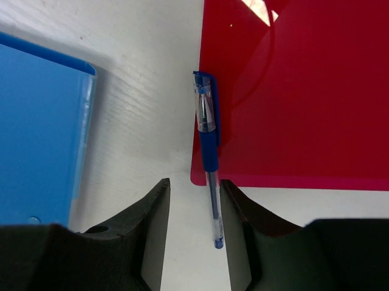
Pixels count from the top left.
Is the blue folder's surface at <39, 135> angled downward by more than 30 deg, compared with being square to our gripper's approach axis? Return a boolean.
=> False
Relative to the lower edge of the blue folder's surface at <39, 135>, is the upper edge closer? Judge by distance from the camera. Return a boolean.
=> True
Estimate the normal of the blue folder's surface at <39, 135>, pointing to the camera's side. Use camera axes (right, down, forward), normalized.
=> x=-0.02, y=0.47, z=-0.88
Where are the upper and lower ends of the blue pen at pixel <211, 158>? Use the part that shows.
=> <203, 71> and <219, 248>
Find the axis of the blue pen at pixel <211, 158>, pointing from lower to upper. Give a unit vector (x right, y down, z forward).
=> x=-0.11, y=-0.83, z=-0.54
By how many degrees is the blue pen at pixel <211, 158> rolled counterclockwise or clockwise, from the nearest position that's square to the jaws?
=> 6 deg CCW.
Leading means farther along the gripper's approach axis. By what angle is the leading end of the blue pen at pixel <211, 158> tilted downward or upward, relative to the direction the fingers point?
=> 75 deg up.
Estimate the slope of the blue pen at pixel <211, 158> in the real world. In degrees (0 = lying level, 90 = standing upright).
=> 3 deg.
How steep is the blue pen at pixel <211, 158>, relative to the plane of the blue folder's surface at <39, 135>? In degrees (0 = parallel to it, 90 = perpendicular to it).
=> 5 deg.
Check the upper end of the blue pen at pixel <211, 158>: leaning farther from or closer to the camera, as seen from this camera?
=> Closer.
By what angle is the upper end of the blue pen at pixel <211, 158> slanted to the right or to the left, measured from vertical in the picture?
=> 5 deg left.
